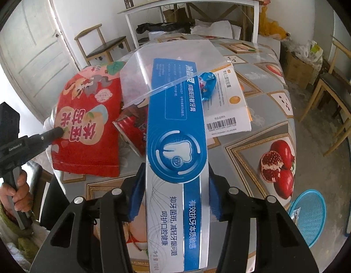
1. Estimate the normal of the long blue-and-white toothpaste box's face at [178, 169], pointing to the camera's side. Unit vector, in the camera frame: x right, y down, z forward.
x=0.10, y=-0.31, z=-0.95
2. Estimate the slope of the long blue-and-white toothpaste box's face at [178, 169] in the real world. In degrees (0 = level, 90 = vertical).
24 deg
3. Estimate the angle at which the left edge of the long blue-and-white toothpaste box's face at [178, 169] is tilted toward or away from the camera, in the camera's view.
toward by 7 deg
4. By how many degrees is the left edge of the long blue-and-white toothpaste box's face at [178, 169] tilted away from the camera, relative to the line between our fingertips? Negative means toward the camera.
-5
